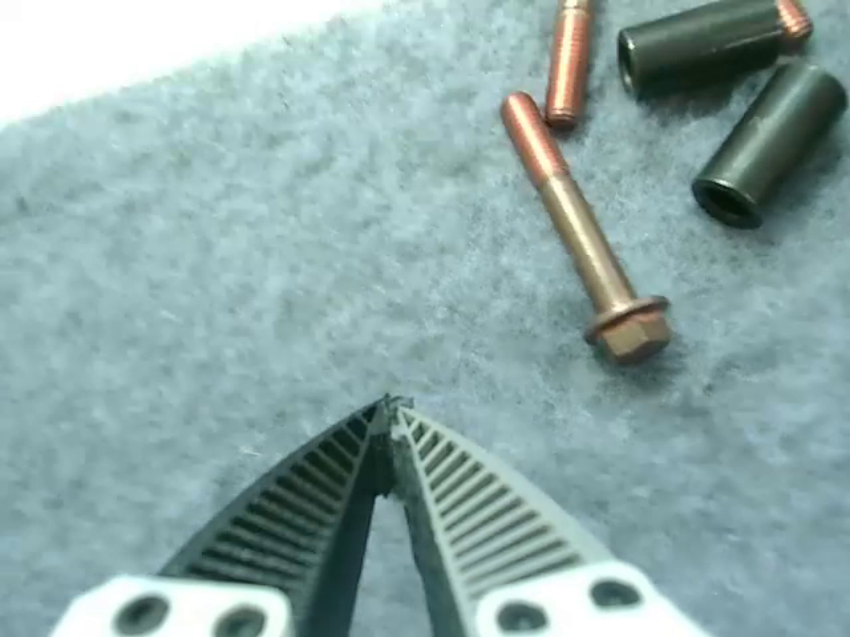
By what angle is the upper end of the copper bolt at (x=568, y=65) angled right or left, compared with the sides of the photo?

Right by 7 degrees

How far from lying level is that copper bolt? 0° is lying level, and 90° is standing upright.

5 degrees

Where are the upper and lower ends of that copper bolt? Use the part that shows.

(x=577, y=0) and (x=560, y=127)

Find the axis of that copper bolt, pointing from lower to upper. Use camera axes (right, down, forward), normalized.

(0.14, -0.99, 0.07)

